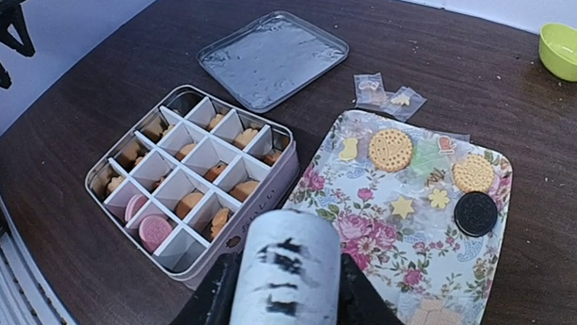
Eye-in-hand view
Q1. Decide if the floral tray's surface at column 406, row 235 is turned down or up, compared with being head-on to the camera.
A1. Up

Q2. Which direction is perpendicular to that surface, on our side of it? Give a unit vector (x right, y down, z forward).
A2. (-0.16, -0.53, -0.83)

